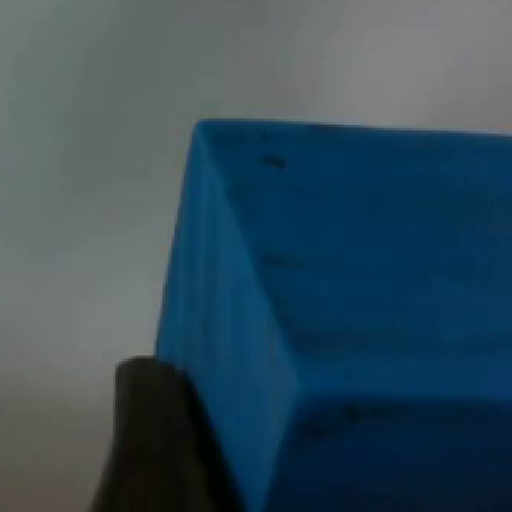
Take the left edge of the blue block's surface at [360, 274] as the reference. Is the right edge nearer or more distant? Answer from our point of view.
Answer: more distant
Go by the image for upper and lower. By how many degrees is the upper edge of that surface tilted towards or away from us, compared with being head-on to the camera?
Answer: 55 degrees away
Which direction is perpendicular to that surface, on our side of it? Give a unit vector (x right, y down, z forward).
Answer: x=0.15, y=-0.82, z=-0.56
